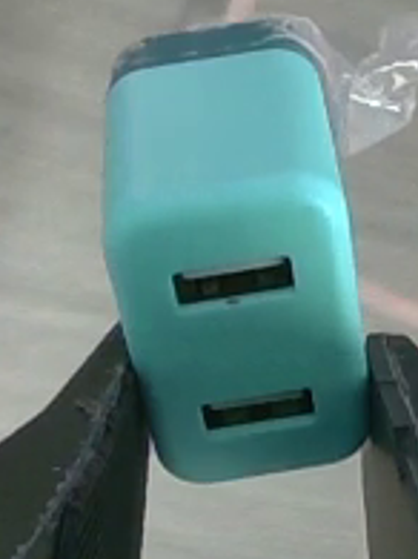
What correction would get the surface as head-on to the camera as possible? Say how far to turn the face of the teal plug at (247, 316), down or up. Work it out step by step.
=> Normal (right, down, forward): (0.05, 0.57, -0.82)
Result: turn it 37° up
